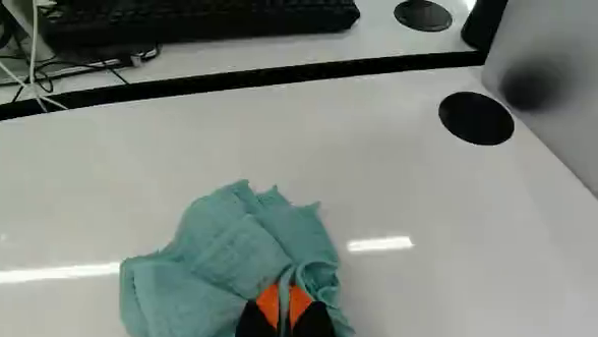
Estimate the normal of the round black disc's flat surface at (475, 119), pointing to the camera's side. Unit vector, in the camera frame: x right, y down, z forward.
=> (0.02, -0.64, -0.77)
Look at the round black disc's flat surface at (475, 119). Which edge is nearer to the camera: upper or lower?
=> the lower edge
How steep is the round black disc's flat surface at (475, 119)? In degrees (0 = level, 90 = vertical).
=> 2 degrees
